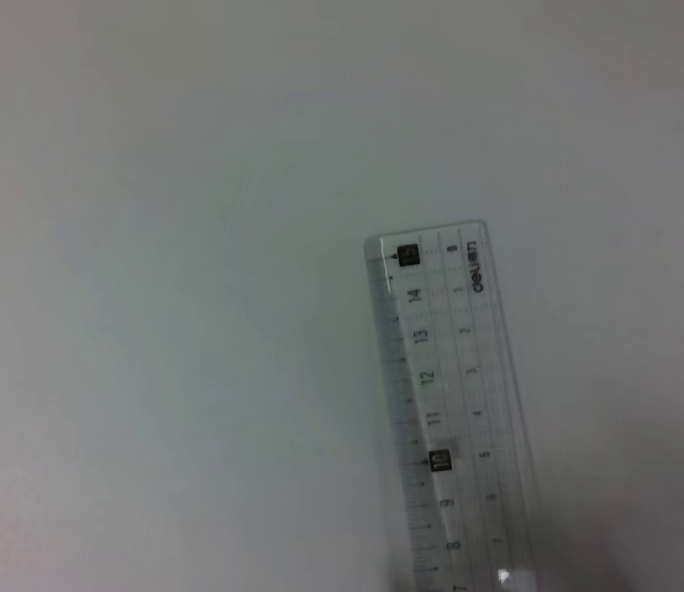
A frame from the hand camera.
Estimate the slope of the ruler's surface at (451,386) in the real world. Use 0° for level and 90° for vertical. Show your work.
Normal (right, down, forward): x=0.01, y=0.02, z=-1.00
Up: x=0.02, y=0.03, z=-1.00
Result: 1 degree.
